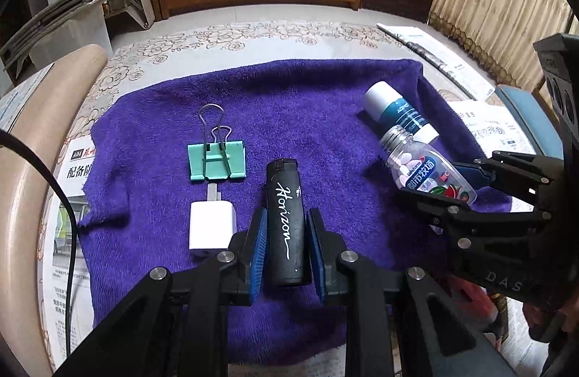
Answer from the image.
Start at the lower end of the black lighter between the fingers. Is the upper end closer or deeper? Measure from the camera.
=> deeper
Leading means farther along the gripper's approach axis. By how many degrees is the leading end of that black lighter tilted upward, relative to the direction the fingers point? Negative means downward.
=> 42
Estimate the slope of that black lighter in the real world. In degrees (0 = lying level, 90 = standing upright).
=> 3°
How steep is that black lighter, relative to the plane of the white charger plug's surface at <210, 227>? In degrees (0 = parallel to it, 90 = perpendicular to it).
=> 2°
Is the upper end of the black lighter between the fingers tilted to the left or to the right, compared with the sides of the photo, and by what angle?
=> to the left by 3°
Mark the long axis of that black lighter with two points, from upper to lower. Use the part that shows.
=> <282, 158> and <289, 287>
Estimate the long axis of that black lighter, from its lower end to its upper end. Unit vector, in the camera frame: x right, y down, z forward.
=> [-0.06, -0.91, 0.42]
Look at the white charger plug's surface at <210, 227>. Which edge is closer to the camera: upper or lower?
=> the lower edge
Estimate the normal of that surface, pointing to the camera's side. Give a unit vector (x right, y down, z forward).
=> [0.16, -0.40, -0.90]
